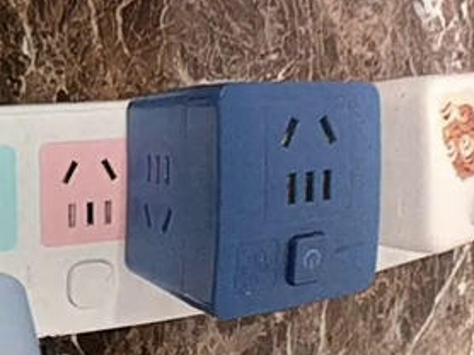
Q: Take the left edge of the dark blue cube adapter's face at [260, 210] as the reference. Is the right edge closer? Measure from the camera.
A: No.
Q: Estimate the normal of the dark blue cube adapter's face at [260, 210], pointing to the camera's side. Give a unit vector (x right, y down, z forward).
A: (0.55, 0.05, -0.84)
